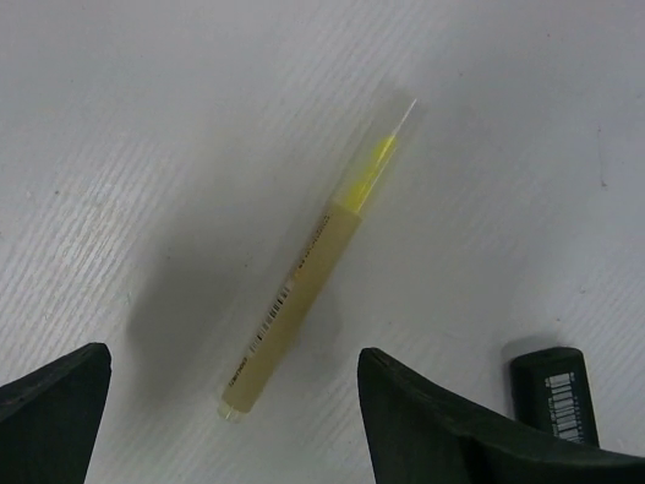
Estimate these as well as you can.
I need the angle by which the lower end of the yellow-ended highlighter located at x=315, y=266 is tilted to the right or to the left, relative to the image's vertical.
30 degrees to the left
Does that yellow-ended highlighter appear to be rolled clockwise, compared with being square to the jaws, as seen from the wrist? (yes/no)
Yes
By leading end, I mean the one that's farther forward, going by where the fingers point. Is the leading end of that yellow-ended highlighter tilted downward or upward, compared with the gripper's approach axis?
Upward
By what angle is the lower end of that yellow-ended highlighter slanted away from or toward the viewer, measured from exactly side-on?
3 degrees away from the viewer
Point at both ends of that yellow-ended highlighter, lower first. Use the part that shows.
x=226, y=419 and x=411, y=99
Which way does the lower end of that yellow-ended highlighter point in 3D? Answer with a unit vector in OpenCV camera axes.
(-0.50, 0.87, 0.00)
